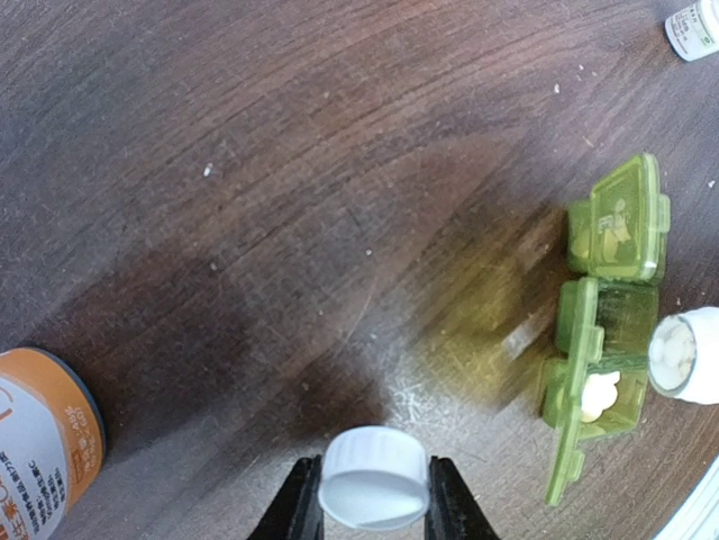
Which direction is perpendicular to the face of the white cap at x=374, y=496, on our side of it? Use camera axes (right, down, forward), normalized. (-0.12, 0.24, -0.96)
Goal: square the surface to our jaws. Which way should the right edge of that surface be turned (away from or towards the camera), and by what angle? turn it 5 degrees away from the camera
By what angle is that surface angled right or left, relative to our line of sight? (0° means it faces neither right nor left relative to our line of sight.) 7 degrees left
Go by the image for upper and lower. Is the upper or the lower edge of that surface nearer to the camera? upper
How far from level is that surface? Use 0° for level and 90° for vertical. 21 degrees
